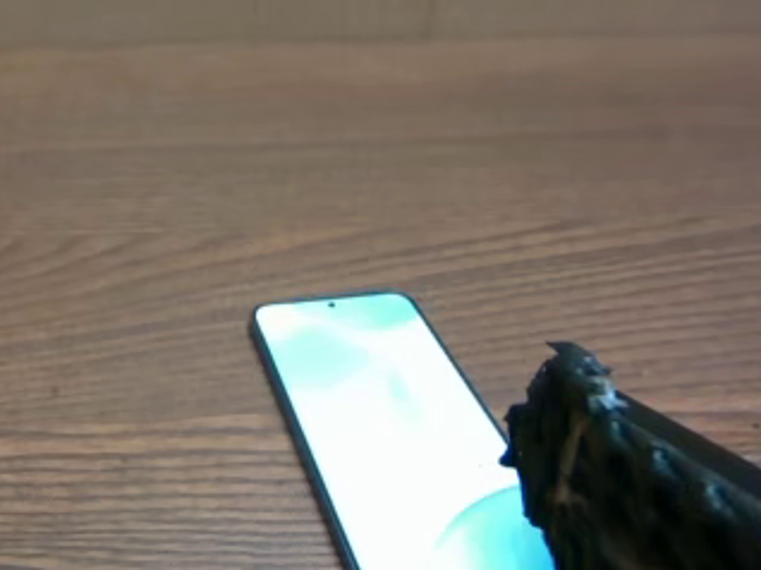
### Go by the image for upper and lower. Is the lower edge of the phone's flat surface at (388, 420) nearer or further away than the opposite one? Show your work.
Normal (right, down, forward): [0.18, -0.76, -0.63]
Result: Nearer.

